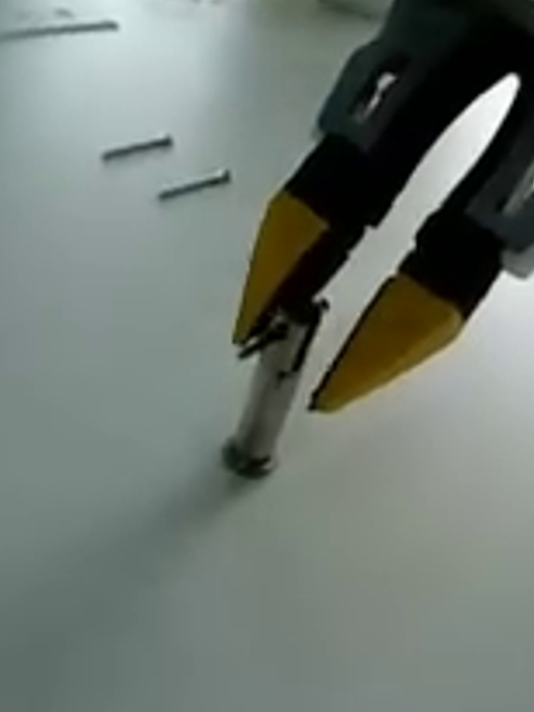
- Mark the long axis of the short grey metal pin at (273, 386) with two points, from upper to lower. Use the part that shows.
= (303, 297) and (243, 476)
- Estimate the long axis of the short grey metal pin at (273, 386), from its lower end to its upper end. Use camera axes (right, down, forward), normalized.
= [0.25, -0.79, -0.57]
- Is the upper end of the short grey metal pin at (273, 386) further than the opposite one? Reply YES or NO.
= NO
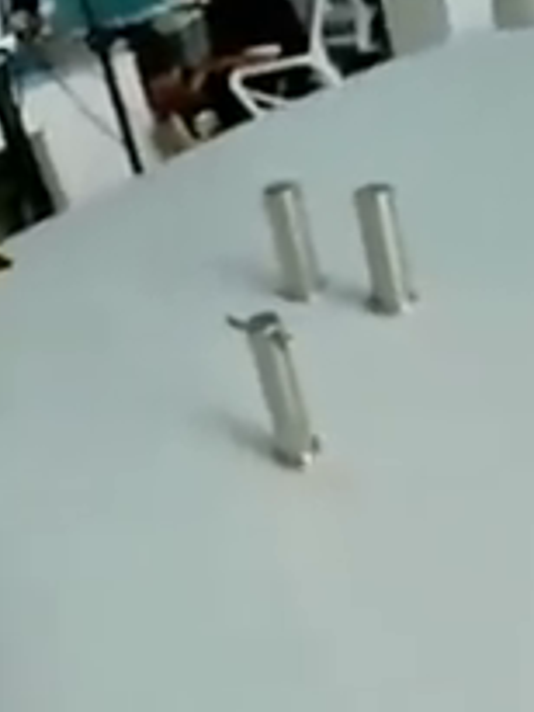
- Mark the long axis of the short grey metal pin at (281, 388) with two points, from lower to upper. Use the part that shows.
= (302, 467) and (260, 309)
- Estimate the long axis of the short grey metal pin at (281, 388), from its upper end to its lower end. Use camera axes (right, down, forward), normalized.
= [0.23, 0.83, 0.50]
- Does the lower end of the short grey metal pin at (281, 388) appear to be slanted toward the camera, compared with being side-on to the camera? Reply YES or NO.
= NO
